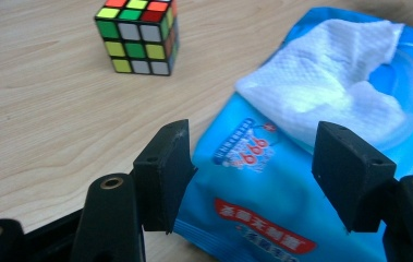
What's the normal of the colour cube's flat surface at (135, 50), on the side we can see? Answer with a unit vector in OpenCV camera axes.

[-0.10, 0.79, -0.61]

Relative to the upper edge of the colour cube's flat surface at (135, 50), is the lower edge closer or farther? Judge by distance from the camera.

Farther

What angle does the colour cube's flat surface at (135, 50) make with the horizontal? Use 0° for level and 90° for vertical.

88 degrees

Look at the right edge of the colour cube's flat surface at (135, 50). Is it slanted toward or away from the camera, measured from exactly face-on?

Toward

